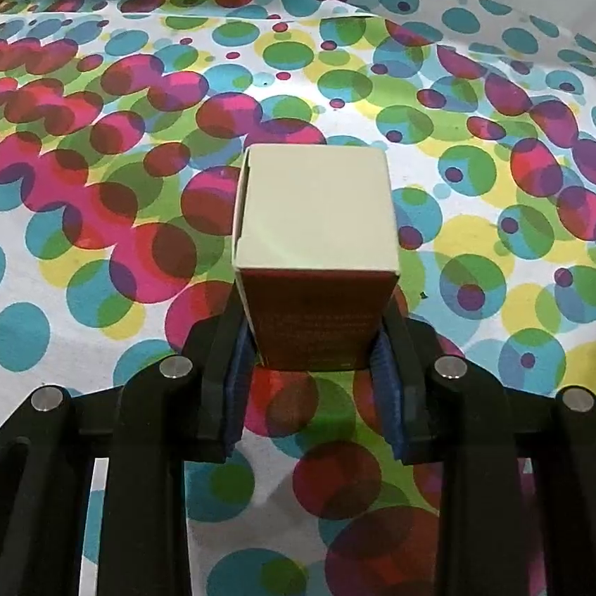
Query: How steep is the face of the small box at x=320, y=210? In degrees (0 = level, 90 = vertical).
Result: 0°
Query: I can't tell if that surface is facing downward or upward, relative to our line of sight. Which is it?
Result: Up
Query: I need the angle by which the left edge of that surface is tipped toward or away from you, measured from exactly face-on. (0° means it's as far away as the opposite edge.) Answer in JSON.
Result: {"direction": "toward", "degrees": 4}
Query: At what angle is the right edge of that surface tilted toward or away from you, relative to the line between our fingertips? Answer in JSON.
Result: {"direction": "away", "degrees": 2}
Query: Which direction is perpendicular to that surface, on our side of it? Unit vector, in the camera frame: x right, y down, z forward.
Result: [0.02, -0.38, -0.93]
